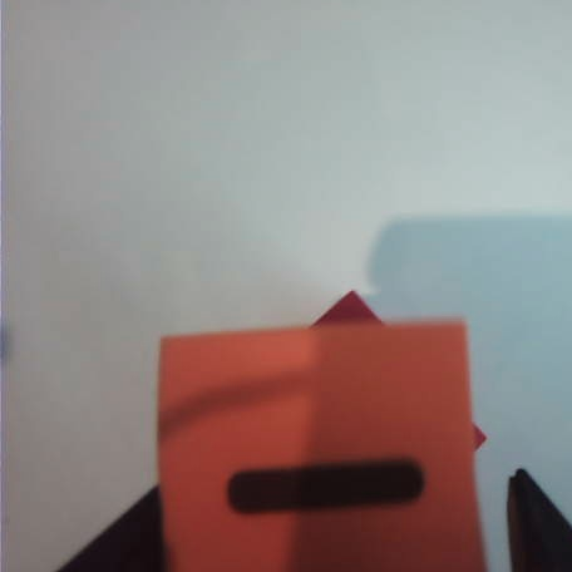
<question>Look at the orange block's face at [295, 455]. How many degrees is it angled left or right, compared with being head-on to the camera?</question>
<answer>16 degrees left</answer>
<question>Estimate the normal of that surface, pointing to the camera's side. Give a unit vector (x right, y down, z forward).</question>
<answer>x=-0.30, y=-0.15, z=-0.94</answer>
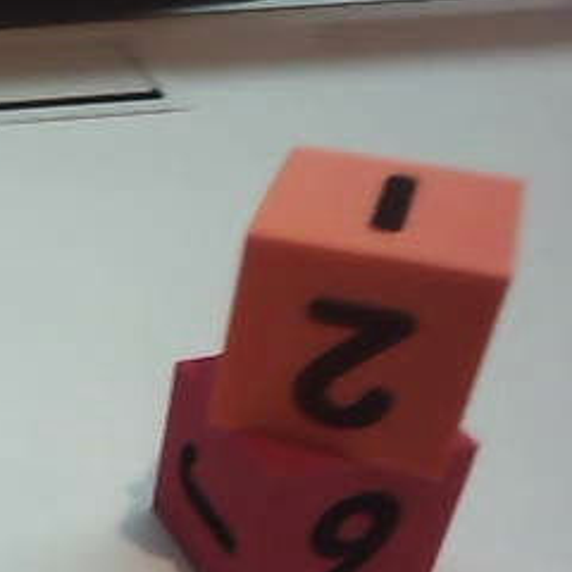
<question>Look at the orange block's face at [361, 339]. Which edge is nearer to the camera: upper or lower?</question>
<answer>Upper</answer>
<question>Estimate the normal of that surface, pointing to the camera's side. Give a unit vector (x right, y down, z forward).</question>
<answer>x=-0.15, y=0.45, z=-0.88</answer>
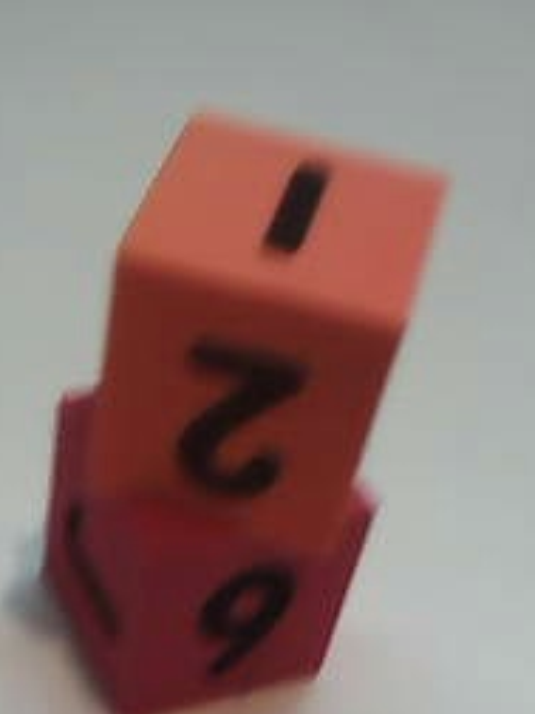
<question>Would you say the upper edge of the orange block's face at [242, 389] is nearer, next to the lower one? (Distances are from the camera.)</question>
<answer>Yep</answer>
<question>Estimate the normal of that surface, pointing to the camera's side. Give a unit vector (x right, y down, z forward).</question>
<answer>x=-0.18, y=0.54, z=-0.82</answer>
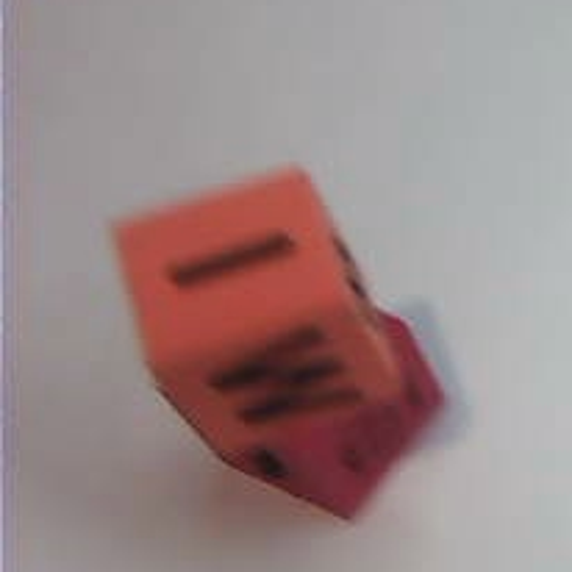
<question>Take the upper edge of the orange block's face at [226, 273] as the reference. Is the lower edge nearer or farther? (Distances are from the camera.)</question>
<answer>Nearer</answer>
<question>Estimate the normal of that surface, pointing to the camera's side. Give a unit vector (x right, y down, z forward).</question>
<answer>x=-0.34, y=-0.54, z=-0.77</answer>
